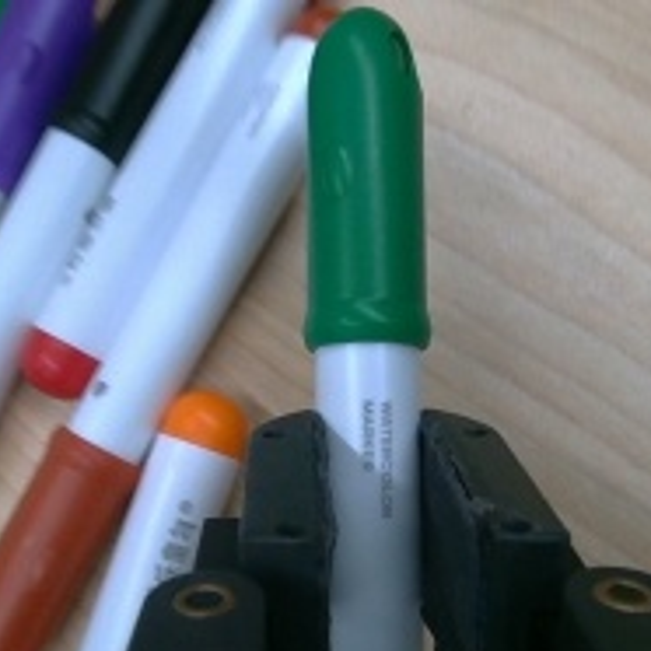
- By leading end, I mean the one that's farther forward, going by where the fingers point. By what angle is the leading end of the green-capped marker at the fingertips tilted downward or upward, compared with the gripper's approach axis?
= 69° upward
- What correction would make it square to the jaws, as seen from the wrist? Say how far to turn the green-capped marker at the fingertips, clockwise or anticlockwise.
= Turn it 2° clockwise
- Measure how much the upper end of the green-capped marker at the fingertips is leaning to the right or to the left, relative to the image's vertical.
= 2° to the left
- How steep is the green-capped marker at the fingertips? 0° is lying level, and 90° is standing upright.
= 4°
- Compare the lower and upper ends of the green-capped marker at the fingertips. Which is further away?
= The upper end
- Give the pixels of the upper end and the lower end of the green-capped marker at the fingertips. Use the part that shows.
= (x=360, y=9) and (x=371, y=351)
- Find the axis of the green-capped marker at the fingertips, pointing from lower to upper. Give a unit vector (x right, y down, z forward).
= x=-0.03, y=-0.98, z=0.18
